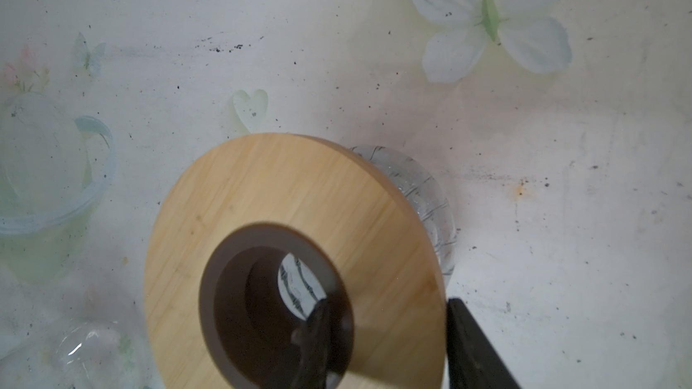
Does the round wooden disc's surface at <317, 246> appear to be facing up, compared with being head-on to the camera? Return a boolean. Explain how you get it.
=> Normal (right, down, forward): (-0.39, 0.15, -0.91)
Result: false
